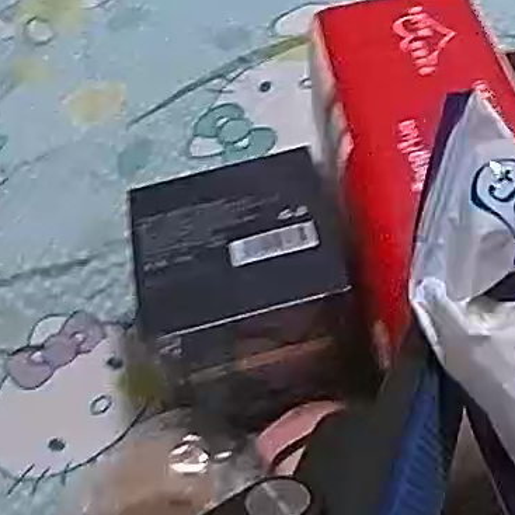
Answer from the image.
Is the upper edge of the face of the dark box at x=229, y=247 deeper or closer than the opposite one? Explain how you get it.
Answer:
Normal (right, down, forward): (-0.20, -0.61, -0.77)
Result: deeper
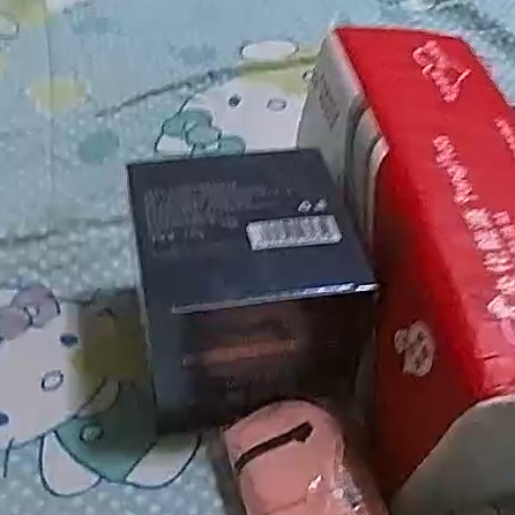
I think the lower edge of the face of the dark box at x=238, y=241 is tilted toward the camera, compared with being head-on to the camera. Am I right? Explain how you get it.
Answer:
Normal (right, down, forward): (0.09, -0.66, -0.74)
Result: yes
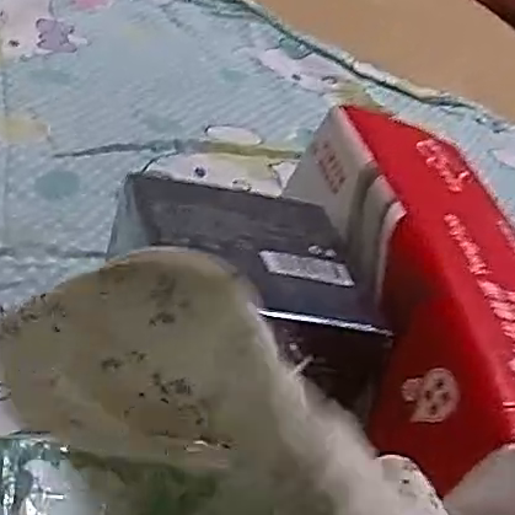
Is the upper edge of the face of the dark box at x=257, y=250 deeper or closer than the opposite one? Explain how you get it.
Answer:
Normal (right, down, forward): (0.34, -0.78, -0.52)
Result: deeper
